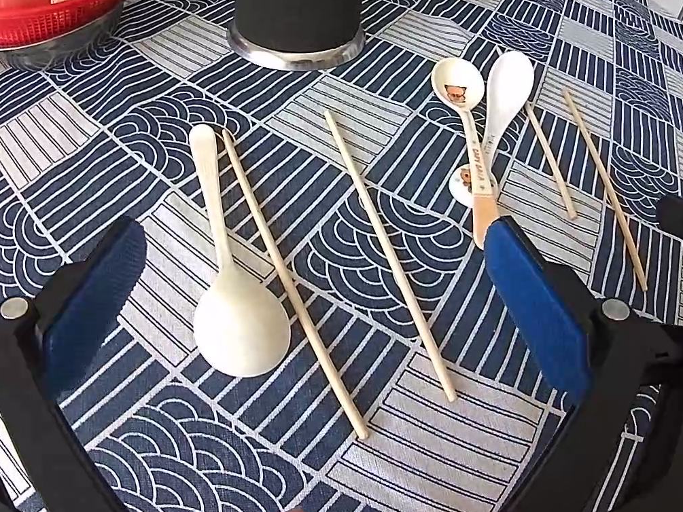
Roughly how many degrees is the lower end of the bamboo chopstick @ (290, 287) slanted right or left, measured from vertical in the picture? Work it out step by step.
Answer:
Ends: lower (366, 438); upper (222, 129)
Result: 25° right
